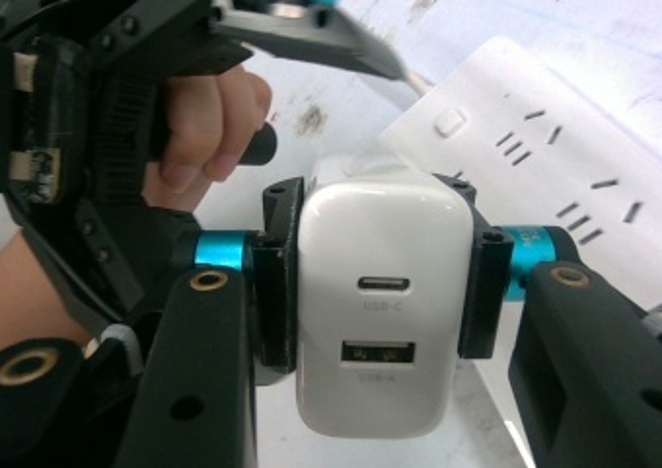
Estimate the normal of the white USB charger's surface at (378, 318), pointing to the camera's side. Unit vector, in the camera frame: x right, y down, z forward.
(-0.01, 0.24, -0.97)
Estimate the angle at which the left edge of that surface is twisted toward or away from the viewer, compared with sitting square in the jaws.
1° away
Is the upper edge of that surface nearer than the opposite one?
yes
